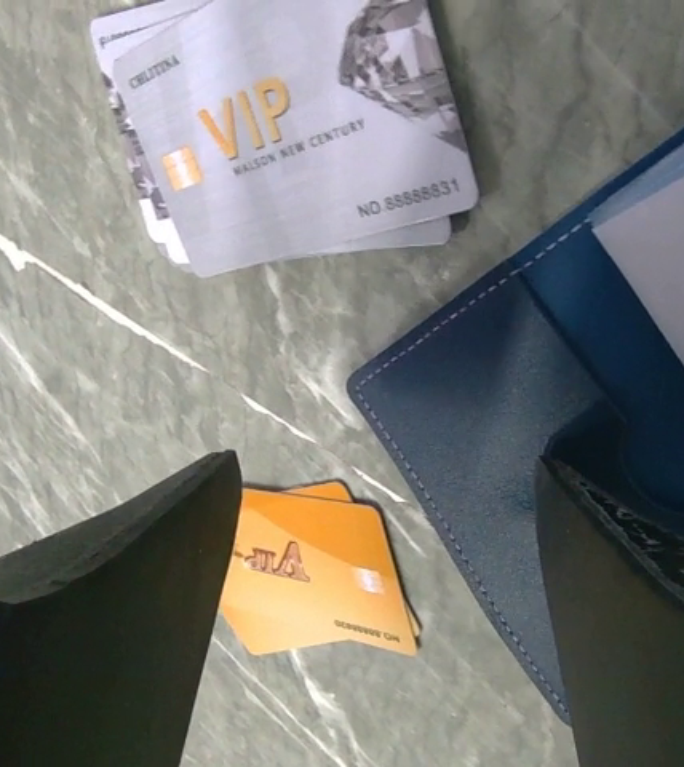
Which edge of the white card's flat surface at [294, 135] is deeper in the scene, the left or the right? Left
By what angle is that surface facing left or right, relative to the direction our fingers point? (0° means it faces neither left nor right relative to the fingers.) Left by 31°
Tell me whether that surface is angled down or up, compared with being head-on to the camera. Down
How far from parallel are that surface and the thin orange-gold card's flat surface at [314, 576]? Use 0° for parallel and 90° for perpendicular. 1°
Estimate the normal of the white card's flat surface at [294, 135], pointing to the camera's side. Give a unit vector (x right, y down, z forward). x=-0.58, y=0.42, z=-0.70
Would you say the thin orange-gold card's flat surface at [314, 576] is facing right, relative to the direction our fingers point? No
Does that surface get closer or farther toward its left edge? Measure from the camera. Farther
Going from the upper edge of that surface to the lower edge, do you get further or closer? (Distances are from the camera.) Further
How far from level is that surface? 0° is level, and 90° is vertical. 0°
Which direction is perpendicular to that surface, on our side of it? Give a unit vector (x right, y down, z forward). x=-0.57, y=0.42, z=-0.70
